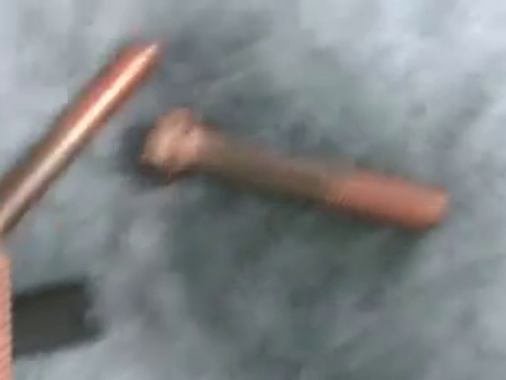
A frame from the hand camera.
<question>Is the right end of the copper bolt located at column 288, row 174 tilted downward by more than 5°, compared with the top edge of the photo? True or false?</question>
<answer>true</answer>
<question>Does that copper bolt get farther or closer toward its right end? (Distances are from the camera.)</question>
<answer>farther</answer>
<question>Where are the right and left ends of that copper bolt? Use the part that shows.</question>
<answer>column 444, row 215 and column 147, row 137</answer>
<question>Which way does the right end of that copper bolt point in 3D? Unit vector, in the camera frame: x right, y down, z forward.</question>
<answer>(0.93, 0.29, 0.22)</answer>
